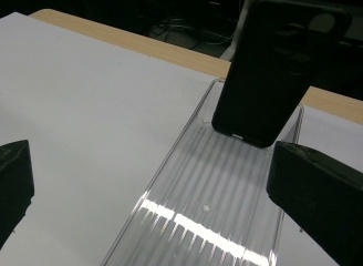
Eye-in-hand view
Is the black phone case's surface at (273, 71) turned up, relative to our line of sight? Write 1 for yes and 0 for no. 0
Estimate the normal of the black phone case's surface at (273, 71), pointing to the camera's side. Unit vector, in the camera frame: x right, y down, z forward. [-0.31, 0.61, -0.72]
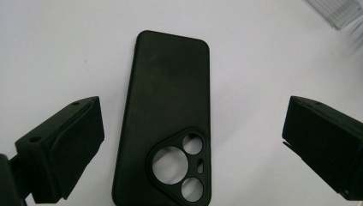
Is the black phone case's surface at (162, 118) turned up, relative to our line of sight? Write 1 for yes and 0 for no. 1
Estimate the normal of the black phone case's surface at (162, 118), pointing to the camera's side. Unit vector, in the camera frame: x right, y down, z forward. [0.20, -0.35, -0.91]
